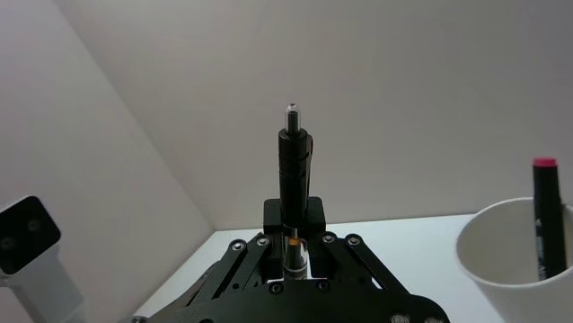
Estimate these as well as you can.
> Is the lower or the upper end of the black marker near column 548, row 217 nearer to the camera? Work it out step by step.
Ends: upper column 544, row 157; lower column 553, row 282
Axis, lower to upper (right, down, forward): x=-0.05, y=-0.99, z=-0.13
Result: Upper
